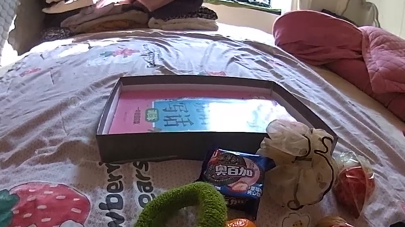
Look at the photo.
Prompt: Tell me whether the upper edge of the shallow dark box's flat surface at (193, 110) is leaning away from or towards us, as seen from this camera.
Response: Away from us.

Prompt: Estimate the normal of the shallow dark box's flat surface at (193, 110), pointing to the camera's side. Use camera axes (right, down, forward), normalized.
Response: [0.08, -0.90, -0.42]

